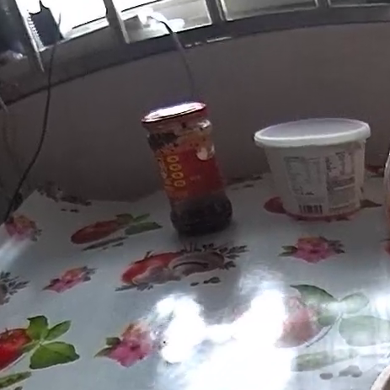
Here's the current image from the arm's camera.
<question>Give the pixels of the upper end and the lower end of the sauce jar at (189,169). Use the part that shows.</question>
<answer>(170,106) and (208,233)</answer>
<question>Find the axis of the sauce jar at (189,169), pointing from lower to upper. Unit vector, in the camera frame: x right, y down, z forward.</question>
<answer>x=-0.26, y=-0.92, z=-0.29</answer>
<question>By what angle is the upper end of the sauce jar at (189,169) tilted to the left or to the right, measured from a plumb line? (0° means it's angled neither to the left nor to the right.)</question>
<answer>1 deg left</answer>
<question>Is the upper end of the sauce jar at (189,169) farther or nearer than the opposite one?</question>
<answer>Nearer</answer>
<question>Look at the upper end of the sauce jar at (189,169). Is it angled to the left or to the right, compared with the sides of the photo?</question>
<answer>Left</answer>
